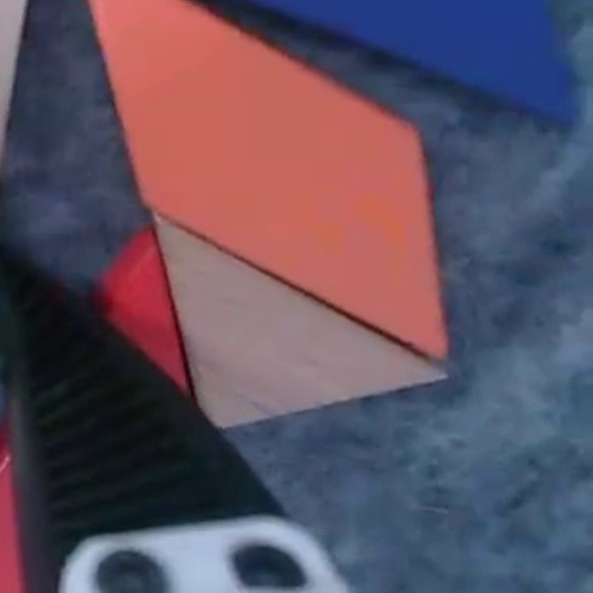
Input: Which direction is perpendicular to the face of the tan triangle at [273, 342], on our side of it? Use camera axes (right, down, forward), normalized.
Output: (0.24, 0.49, -0.84)
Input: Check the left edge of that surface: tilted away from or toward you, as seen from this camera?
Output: Toward me
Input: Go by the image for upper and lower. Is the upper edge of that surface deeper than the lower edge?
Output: No
